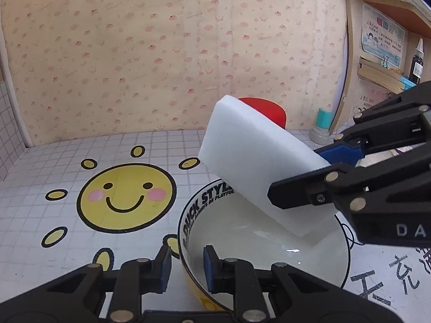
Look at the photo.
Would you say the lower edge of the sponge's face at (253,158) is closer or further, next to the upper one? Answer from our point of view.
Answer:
Further.
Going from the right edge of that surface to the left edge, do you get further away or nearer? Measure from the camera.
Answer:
Further away.
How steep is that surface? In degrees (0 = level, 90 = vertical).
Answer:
87°.
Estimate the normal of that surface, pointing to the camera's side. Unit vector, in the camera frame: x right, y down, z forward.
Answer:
[-0.47, 0.41, -0.78]
